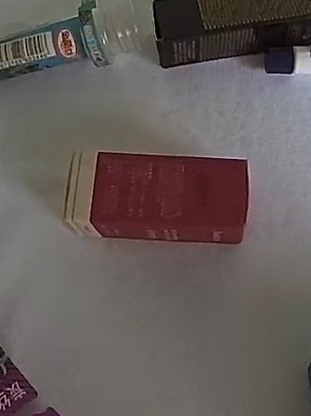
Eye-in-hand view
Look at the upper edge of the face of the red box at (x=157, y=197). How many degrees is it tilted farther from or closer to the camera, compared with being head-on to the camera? farther by 15 deg
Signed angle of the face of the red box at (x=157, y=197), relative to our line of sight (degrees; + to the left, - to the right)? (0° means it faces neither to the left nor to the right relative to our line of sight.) 5
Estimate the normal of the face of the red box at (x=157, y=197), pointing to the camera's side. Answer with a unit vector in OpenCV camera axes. [-0.09, -0.24, -0.97]
